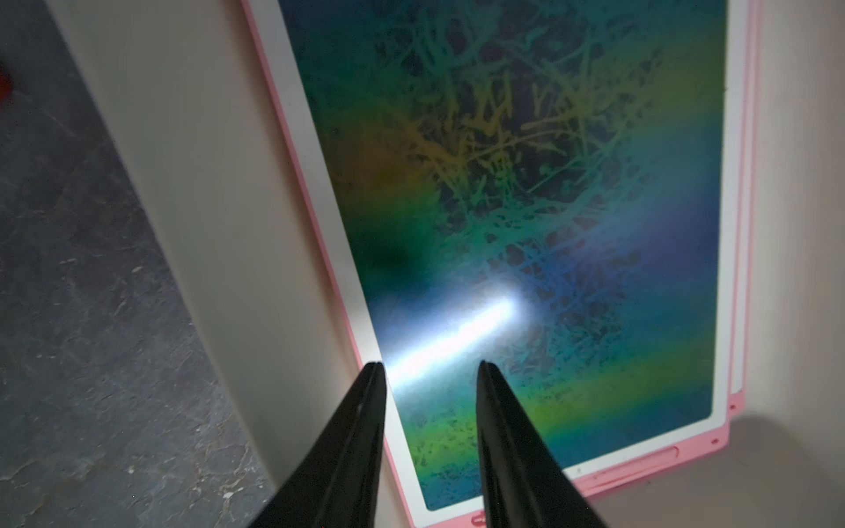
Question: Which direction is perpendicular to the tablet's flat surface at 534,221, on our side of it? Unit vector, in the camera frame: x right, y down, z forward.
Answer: (0.08, 0.24, -0.97)

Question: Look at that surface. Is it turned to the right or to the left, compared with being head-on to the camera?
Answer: To the right.

